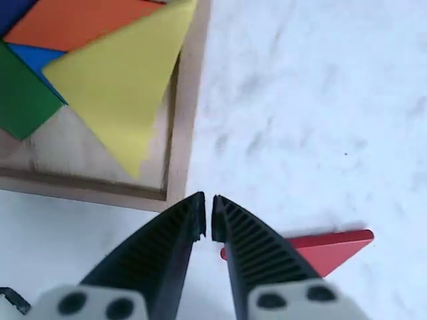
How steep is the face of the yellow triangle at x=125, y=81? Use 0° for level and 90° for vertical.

3 deg.

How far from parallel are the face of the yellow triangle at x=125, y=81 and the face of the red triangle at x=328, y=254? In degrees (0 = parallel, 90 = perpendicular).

2 deg.

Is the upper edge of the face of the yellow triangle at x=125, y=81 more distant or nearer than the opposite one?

Nearer.

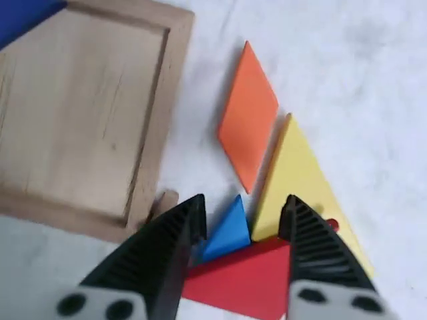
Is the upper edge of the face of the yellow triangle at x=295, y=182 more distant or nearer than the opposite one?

Nearer.

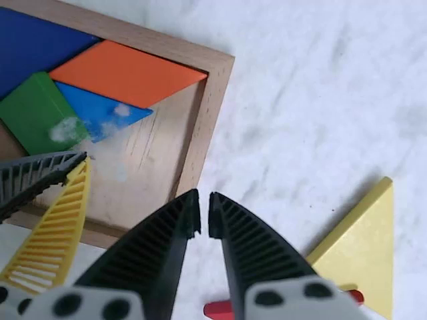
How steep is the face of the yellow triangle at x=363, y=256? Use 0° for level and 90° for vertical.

1 deg.

